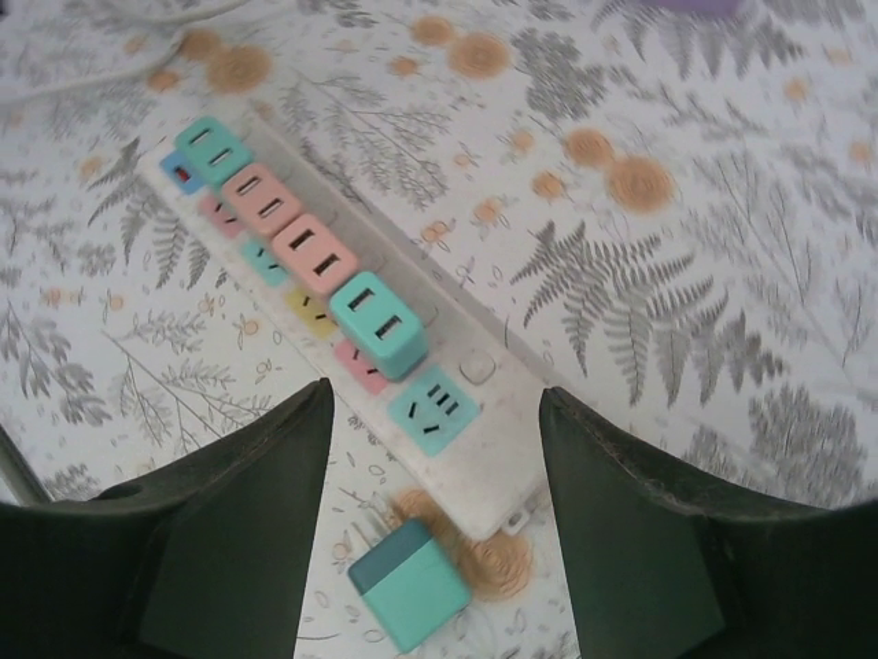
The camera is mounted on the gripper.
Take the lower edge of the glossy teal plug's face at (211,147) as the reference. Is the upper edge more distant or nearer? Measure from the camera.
More distant
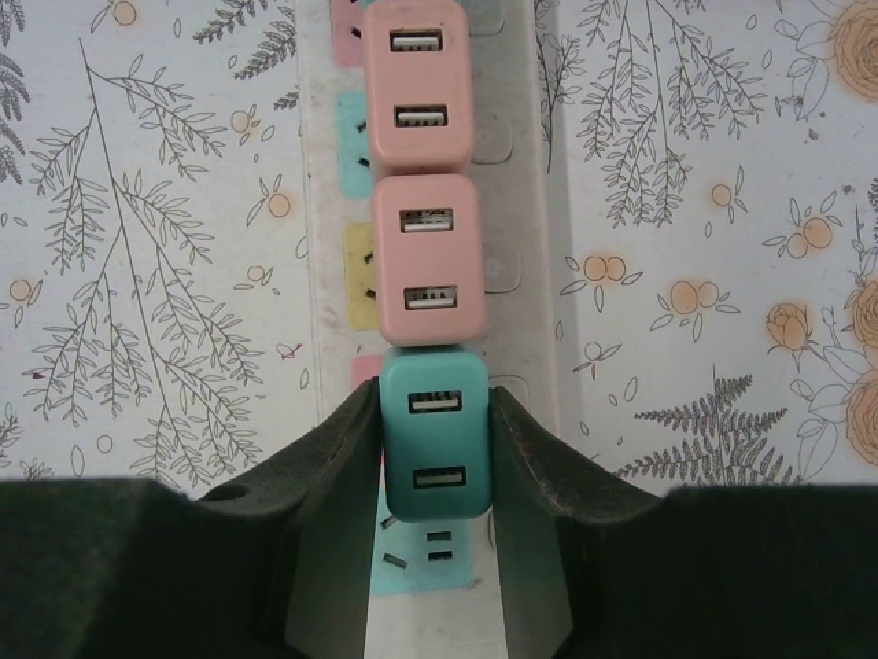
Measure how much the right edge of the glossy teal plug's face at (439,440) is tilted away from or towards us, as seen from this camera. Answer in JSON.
{"direction": "away", "degrees": 4}
